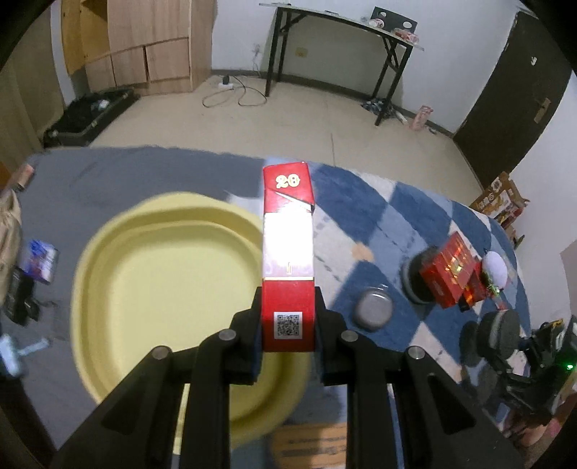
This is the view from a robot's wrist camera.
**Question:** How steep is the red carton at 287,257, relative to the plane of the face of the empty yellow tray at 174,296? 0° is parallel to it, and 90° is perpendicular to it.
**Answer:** 12 deg.

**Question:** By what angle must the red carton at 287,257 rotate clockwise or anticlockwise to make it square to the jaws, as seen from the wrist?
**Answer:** Turn it 1 deg clockwise.

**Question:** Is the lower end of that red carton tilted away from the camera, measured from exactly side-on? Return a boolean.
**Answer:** False

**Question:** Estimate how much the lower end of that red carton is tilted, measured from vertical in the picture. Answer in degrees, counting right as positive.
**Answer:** 1

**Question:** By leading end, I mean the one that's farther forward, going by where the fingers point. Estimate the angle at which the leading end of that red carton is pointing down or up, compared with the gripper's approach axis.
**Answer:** 62 deg up.

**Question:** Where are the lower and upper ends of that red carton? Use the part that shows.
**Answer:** 288,352 and 286,162

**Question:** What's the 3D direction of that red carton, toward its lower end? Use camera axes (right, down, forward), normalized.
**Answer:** [0.01, 0.97, -0.24]

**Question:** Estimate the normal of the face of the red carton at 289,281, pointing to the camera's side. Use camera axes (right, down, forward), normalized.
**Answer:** [0.00, -0.25, -0.97]

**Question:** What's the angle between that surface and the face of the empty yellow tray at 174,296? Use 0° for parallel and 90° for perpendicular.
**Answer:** 14 deg.

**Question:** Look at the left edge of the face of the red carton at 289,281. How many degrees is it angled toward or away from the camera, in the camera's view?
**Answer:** 0 deg.

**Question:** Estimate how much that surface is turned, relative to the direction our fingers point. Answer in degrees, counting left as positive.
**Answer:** 2

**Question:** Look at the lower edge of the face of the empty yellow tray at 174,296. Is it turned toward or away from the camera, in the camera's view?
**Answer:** Toward the camera.

